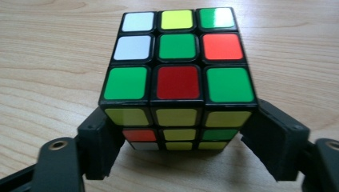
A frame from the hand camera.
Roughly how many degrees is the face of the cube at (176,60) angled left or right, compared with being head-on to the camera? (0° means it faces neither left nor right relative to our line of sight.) Left by 2 deg
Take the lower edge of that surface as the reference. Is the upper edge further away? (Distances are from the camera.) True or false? True
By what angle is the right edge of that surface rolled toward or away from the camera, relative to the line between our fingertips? Toward the camera by 4 deg
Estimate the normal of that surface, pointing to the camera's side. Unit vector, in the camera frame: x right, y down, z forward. x=-0.06, y=-0.49, z=-0.87
